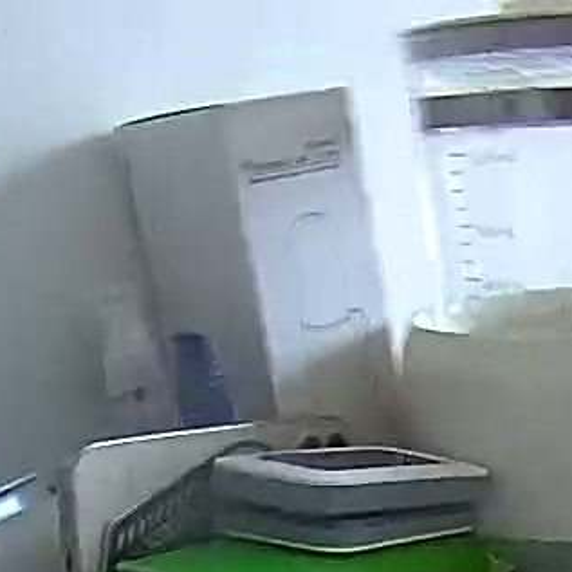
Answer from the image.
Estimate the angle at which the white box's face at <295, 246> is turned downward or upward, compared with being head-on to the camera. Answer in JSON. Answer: {"direction": "up", "degrees": 6}
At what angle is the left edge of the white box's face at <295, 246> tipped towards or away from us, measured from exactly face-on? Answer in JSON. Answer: {"direction": "towards", "degrees": 39}
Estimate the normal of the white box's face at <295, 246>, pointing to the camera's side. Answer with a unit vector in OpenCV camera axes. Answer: [0.62, -0.06, -0.79]
